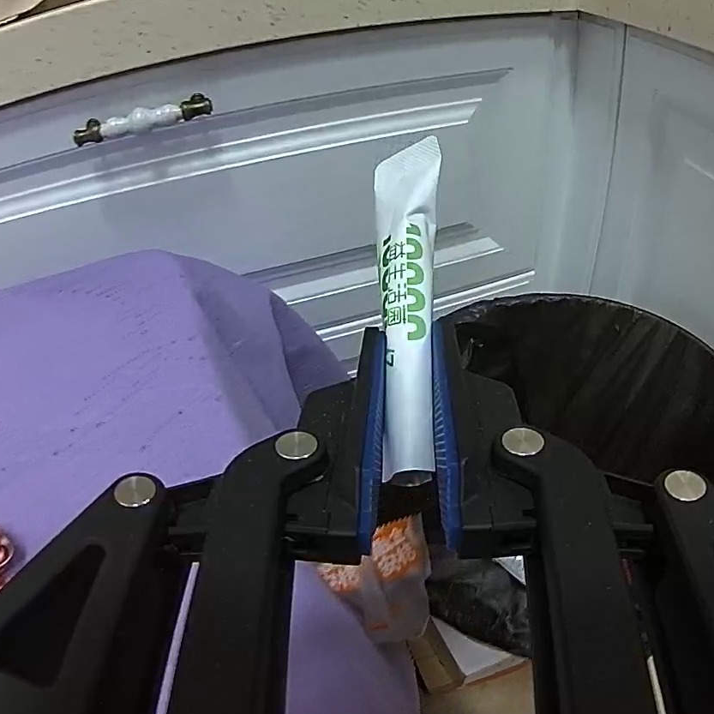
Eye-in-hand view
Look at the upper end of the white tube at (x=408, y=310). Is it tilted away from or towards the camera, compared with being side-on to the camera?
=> away
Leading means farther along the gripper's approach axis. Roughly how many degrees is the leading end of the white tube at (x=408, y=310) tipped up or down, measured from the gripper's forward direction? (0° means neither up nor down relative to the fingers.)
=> up by 35°
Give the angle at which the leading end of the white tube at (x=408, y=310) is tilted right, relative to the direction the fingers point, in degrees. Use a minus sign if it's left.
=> -1
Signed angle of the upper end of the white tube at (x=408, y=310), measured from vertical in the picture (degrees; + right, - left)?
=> -1
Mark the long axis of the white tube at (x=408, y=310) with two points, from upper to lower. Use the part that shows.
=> (x=406, y=136) and (x=411, y=483)
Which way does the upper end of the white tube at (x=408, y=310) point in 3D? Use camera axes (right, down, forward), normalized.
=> x=0.04, y=-0.92, z=0.40
